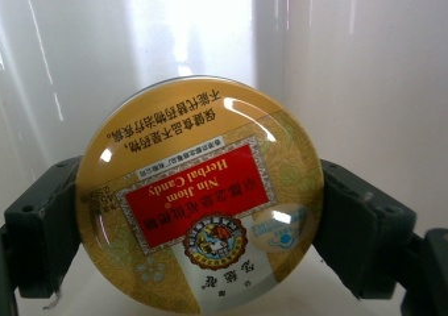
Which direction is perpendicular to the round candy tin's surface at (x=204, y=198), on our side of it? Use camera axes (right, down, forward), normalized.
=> (0.22, 0.18, -0.96)
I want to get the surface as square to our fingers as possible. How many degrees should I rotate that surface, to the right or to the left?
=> Turn it left by 2 deg
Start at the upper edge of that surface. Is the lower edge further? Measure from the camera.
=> Yes
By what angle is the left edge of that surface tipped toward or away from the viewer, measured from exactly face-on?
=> Toward by 9 deg
